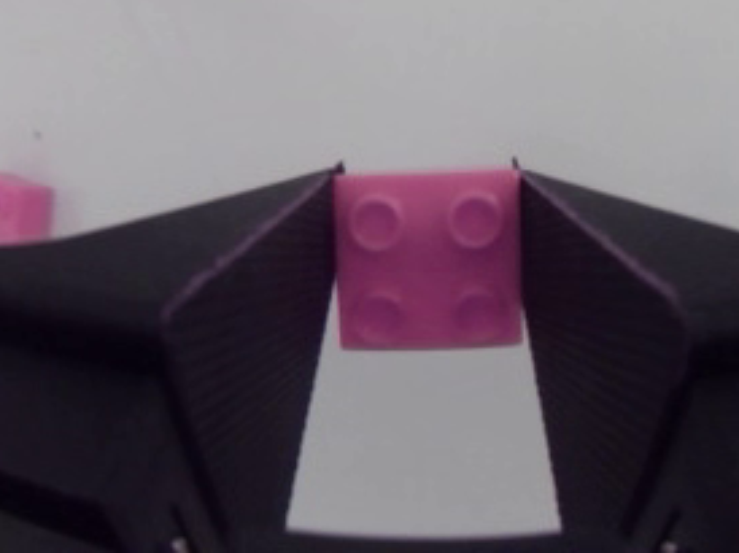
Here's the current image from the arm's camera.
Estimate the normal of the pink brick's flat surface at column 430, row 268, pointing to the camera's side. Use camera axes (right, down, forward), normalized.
(-0.12, 0.26, -0.96)
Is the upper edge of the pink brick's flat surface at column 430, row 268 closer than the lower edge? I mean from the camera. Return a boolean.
true
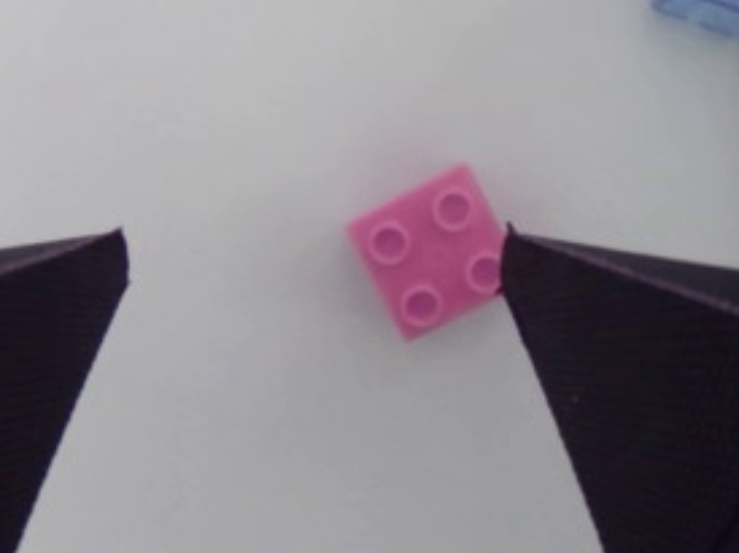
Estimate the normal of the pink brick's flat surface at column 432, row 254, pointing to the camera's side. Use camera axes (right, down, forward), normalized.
(-0.05, 0.18, -0.98)
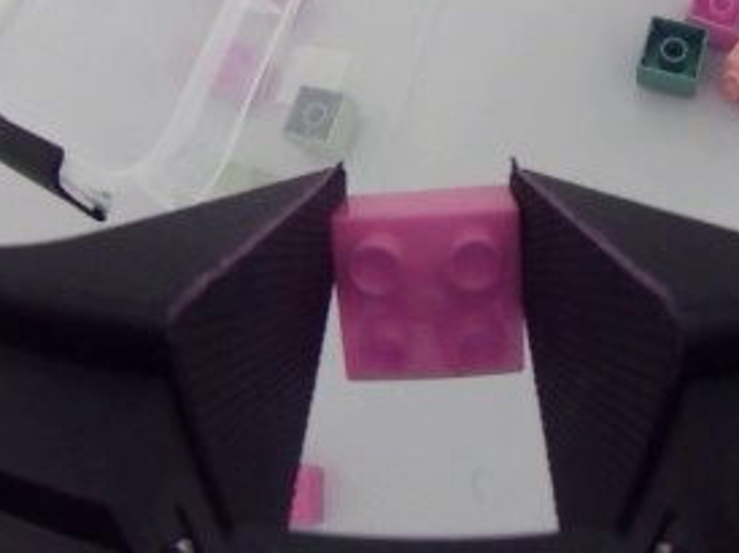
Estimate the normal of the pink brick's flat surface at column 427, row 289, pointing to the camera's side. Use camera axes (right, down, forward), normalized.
(-0.11, 0.36, -0.92)
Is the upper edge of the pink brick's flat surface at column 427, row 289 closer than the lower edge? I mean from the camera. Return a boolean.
true
